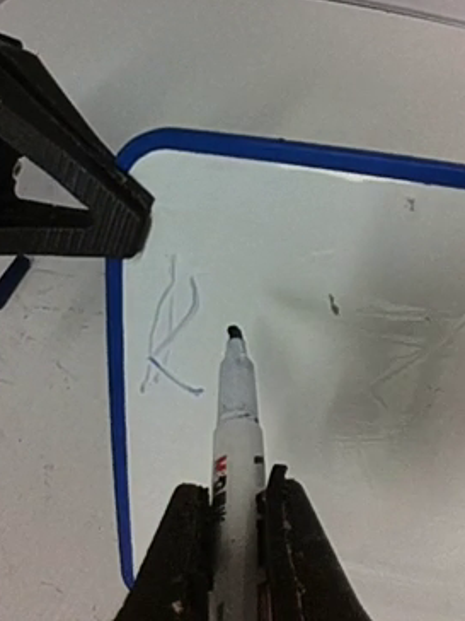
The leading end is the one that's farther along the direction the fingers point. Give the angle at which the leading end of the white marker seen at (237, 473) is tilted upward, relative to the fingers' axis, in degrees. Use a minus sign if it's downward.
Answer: -7
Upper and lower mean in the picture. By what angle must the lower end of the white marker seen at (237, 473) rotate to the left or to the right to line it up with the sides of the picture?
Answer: Turn it 1 degree right.
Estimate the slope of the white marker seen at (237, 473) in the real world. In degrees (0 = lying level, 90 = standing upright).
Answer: 29 degrees.
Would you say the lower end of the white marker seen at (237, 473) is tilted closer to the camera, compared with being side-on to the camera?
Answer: Yes.
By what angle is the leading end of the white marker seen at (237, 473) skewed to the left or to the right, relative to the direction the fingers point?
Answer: 1 degree right.
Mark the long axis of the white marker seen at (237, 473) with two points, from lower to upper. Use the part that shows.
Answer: (236, 620) and (239, 326)
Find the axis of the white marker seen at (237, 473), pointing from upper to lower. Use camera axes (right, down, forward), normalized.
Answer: [-0.01, 0.49, -0.87]
